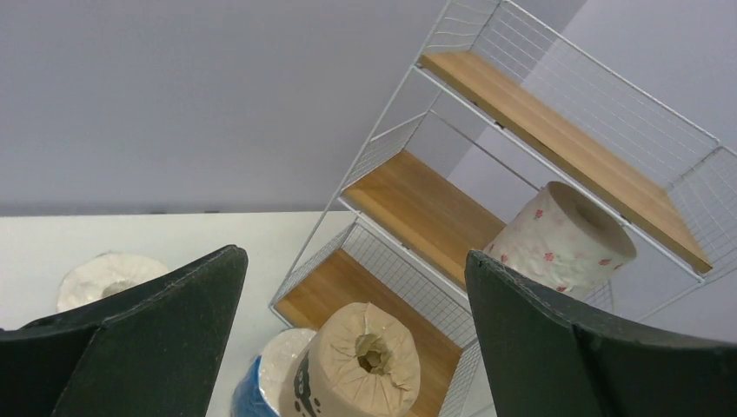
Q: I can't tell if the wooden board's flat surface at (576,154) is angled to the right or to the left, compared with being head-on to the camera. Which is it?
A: To the right.
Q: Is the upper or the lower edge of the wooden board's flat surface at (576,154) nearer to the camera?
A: The lower edge.
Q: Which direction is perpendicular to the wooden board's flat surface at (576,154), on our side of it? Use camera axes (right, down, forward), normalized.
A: [0.44, -0.68, -0.59]
